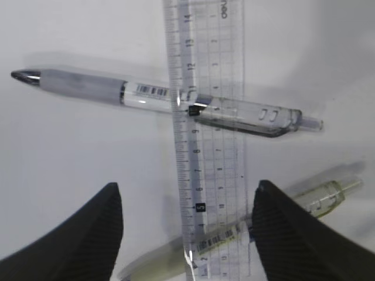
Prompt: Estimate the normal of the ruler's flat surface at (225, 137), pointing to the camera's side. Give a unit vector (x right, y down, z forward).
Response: [-0.06, 0.27, -0.96]

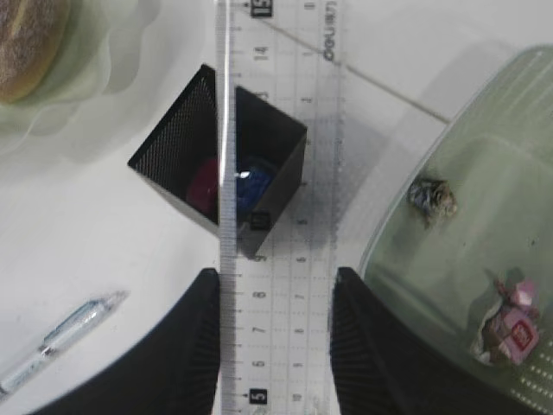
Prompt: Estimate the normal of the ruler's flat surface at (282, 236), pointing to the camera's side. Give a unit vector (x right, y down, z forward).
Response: [0.05, 0.22, -0.97]

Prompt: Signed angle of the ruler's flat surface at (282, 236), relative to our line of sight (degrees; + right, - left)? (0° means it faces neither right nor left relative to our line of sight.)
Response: 4

